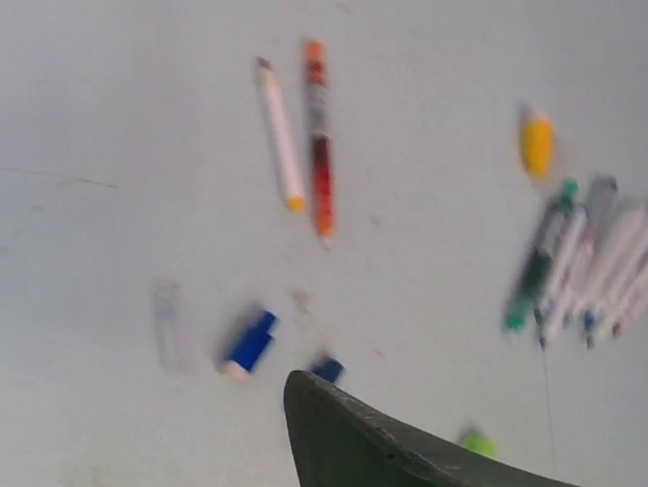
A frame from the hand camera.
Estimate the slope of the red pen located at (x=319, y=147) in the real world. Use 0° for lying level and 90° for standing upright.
0°.
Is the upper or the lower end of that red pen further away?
The upper end.
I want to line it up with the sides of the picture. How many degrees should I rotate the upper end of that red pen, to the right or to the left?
Turn it to the right by 3°.
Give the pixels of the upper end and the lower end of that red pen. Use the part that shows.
(x=313, y=41) and (x=325, y=245)
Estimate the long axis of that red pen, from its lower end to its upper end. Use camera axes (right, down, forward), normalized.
[-0.07, -0.96, 0.28]
